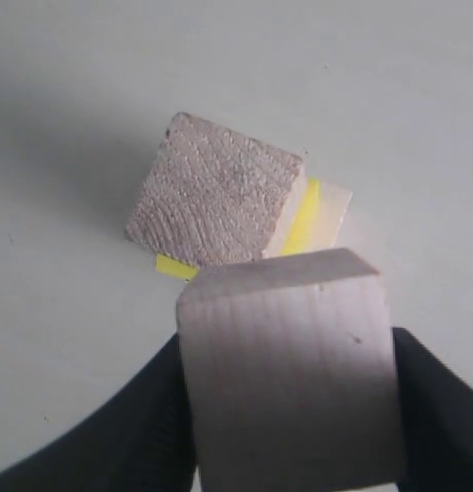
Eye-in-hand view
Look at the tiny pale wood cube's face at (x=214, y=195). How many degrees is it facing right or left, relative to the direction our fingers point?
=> 8 deg left
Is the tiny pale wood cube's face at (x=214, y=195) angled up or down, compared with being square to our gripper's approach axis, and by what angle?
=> 26 deg up
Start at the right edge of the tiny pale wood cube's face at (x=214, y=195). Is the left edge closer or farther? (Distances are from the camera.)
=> Farther
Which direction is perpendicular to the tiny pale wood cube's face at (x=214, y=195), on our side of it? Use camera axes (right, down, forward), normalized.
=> [-0.19, -0.06, -0.98]
